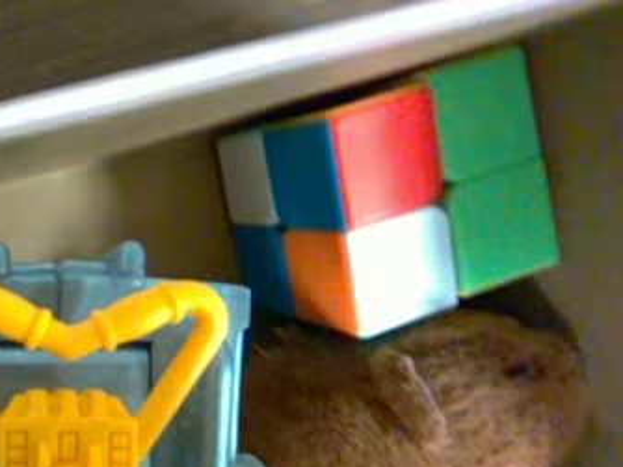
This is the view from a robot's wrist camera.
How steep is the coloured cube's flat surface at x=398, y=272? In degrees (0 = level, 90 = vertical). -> 3 degrees
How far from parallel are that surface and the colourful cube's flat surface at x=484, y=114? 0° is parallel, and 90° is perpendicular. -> 1 degree
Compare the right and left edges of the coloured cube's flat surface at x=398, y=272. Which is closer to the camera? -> the left edge
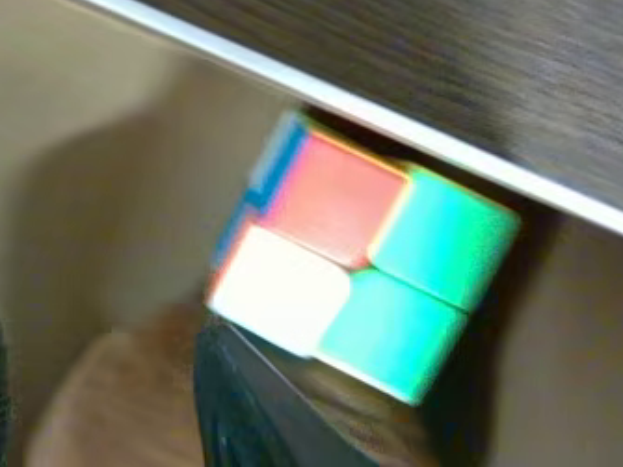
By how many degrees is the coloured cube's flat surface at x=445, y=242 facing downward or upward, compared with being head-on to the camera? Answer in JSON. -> {"direction": "down", "degrees": 17}
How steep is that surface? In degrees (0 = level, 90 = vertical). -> 5 degrees
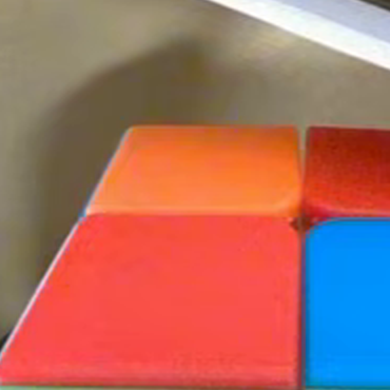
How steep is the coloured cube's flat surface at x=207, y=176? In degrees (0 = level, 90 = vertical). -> 75 degrees
